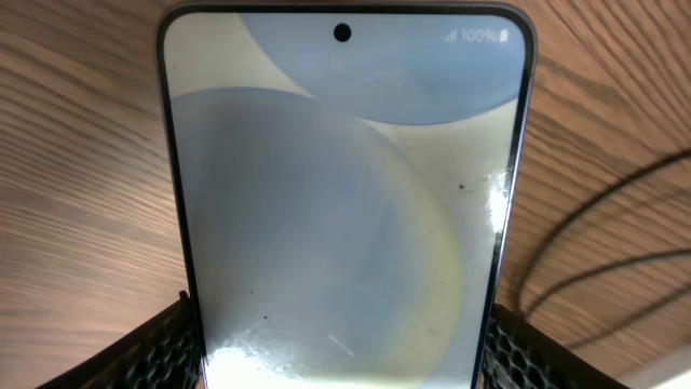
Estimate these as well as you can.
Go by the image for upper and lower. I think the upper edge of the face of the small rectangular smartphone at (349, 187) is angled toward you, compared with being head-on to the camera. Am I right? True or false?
True.

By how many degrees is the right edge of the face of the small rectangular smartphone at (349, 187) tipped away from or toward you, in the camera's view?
Toward me by 1 degree.

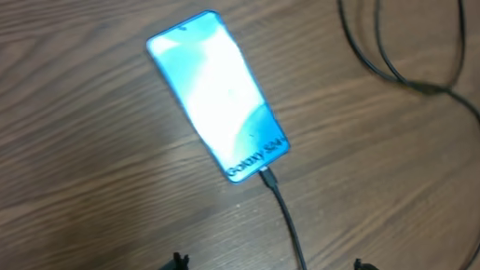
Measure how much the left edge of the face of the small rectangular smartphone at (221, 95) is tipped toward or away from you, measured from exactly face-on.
Toward me by 8 degrees.

